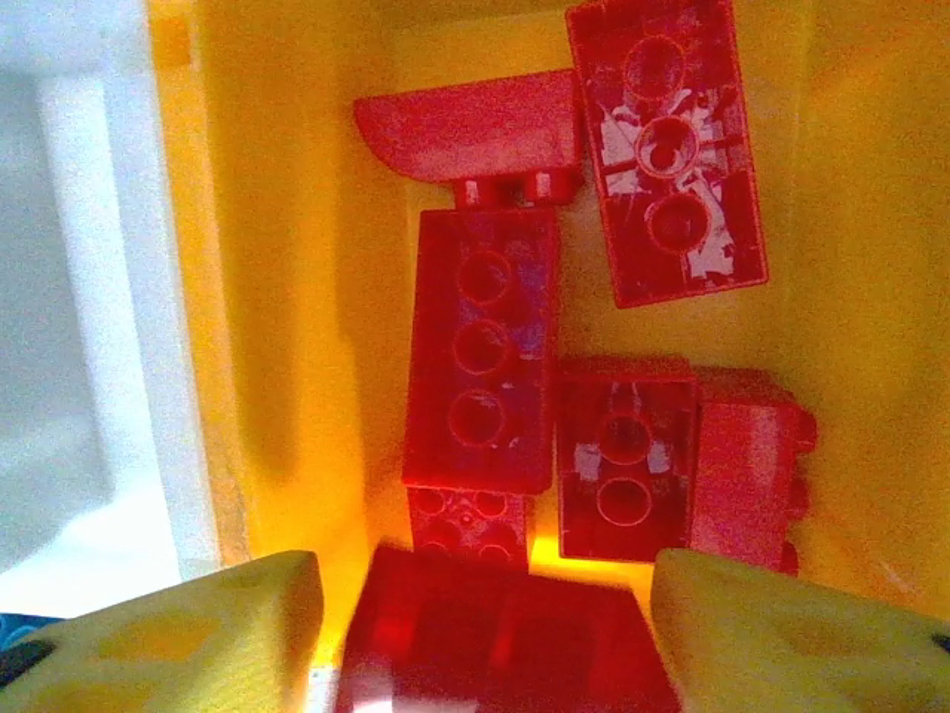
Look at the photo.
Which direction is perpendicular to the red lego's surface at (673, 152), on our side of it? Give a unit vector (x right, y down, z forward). x=-0.23, y=0.19, z=-0.95
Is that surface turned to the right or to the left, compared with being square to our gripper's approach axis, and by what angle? 13 deg to the left.
